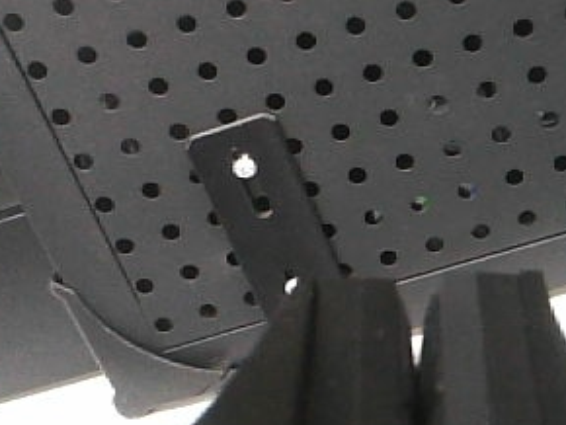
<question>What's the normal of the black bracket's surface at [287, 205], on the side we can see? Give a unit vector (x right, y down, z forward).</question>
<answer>(-0.11, 0.46, -0.88)</answer>
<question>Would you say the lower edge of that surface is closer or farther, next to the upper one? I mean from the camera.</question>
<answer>farther</answer>
